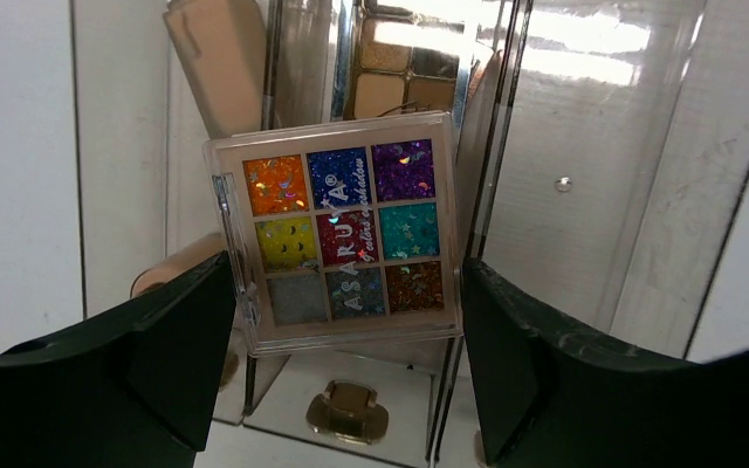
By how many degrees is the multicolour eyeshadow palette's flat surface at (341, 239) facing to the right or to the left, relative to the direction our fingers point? 1 deg to the right.
